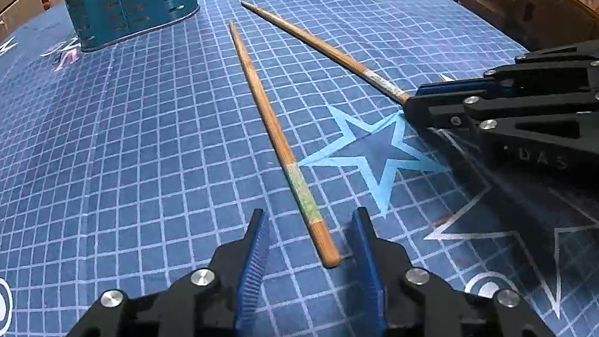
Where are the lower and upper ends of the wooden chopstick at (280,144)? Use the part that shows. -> (335,266) and (229,21)
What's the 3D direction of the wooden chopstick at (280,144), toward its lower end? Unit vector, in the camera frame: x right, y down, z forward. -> [0.34, 0.73, -0.60]
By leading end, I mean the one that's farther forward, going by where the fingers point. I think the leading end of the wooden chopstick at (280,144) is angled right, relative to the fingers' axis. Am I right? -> No
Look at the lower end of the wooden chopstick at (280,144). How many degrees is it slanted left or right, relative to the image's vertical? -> 23 degrees right
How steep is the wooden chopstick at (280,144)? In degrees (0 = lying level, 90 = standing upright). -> 0 degrees
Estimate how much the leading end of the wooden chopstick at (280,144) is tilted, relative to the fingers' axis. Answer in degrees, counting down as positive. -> -32
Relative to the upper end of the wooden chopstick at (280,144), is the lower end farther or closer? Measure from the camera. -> Closer
